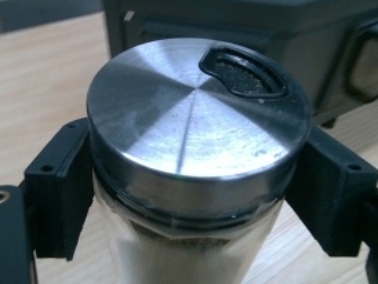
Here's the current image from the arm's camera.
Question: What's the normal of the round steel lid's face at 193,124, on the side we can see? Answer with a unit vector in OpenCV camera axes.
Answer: x=0.11, y=-0.66, z=-0.74

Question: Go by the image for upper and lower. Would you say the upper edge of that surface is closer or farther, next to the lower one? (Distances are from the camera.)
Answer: farther

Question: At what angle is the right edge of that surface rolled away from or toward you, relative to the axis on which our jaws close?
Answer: 1° away

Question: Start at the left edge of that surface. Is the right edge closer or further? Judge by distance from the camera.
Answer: further

